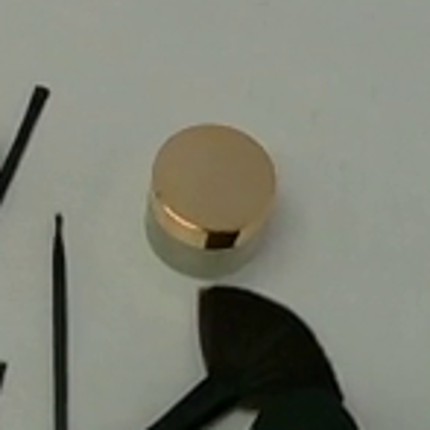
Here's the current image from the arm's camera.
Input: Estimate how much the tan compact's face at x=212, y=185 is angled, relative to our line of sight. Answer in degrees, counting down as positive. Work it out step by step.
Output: Normal (right, down, forward): [0.10, -0.40, -0.91]
Result: -25
